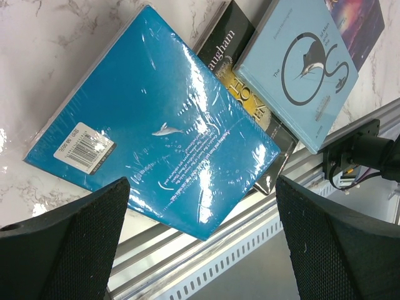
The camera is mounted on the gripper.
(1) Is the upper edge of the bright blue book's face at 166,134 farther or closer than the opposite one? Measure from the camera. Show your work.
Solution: Normal (right, down, forward): [0.42, 0.39, -0.82]
Result: Closer.
